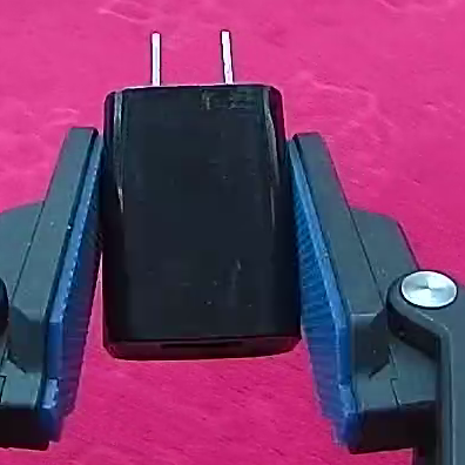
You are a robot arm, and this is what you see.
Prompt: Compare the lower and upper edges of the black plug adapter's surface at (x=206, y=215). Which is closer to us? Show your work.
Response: Normal (right, down, forward): (0.08, -0.23, -0.97)
Result: lower

